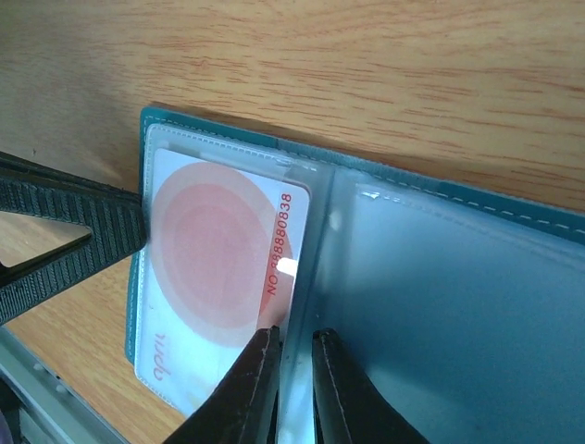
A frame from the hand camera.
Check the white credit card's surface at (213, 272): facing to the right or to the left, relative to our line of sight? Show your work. Normal (right, down, forward): [-0.55, 0.13, -0.82]
Result: Left.
